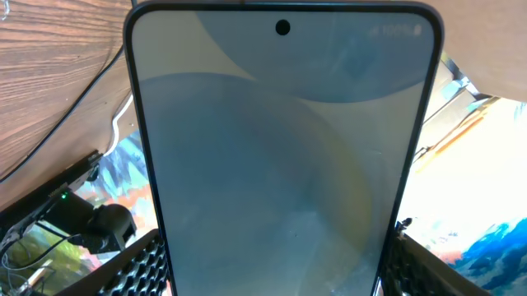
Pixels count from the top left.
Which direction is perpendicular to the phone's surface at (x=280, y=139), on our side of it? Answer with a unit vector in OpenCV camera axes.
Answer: x=-0.04, y=0.38, z=-0.92
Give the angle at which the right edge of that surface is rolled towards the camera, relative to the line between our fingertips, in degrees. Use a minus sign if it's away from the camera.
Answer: 2
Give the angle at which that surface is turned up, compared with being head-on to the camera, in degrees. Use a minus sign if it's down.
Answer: -21
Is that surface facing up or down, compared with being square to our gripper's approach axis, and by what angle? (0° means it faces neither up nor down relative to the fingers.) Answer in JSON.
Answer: {"direction": "up", "degrees": 4}
